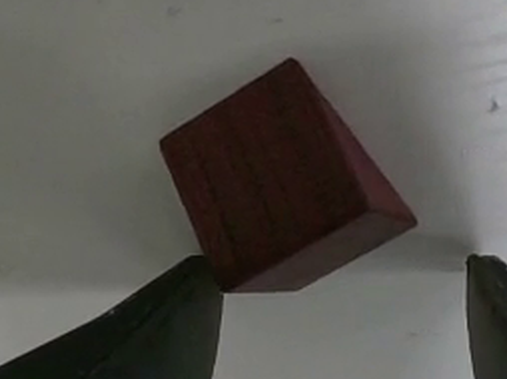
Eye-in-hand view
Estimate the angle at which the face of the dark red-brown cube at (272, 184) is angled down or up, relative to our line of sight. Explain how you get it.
Normal (right, down, forward): x=-0.43, y=0.04, z=-0.90
Result: 2° down

